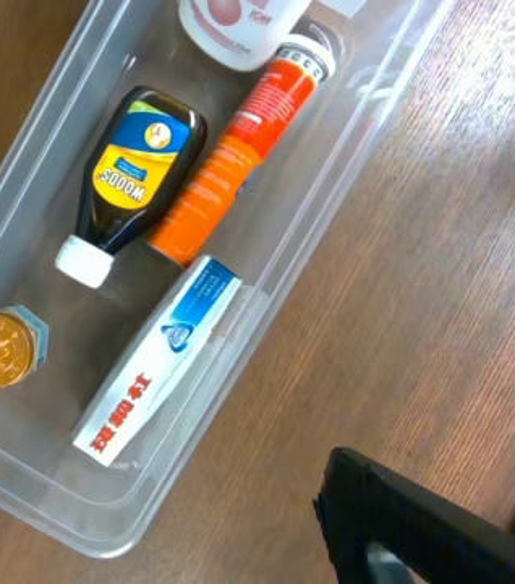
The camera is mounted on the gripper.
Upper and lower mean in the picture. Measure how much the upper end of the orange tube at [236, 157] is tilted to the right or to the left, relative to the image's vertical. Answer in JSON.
{"direction": "right", "degrees": 36}
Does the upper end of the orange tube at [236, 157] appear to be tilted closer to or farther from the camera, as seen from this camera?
farther
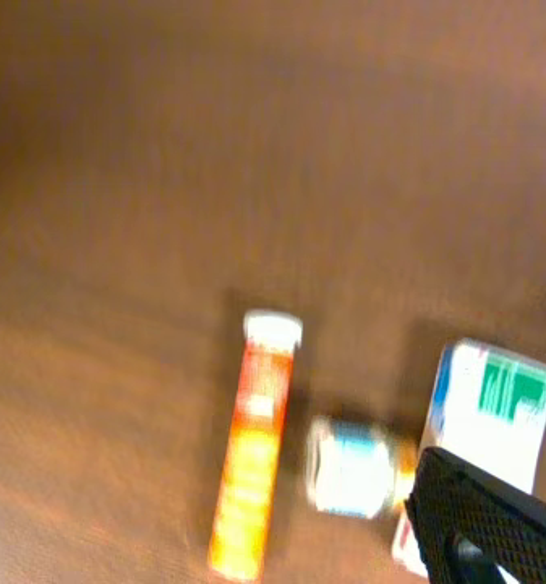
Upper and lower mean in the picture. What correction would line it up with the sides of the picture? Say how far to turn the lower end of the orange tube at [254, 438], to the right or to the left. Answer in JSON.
{"turn": "right", "degrees": 9}
